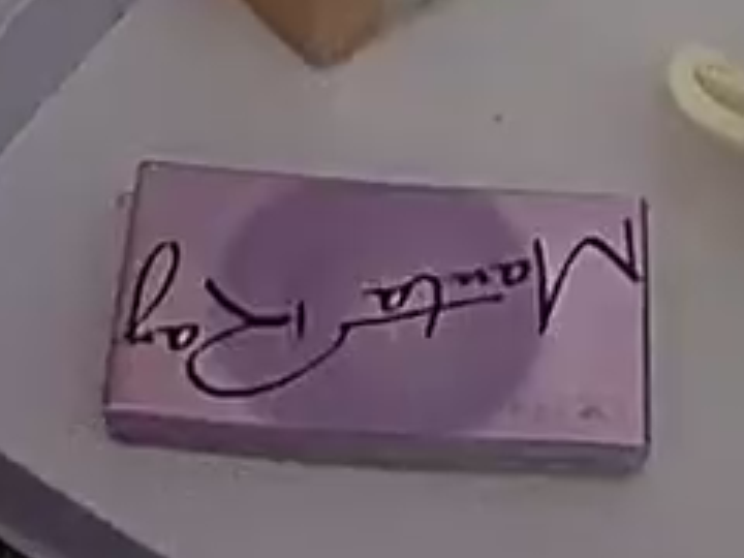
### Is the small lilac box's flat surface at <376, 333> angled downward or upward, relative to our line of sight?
up

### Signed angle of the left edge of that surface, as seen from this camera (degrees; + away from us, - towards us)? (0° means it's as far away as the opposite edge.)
0

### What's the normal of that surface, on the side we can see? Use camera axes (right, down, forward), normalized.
(0.00, -0.38, -0.93)

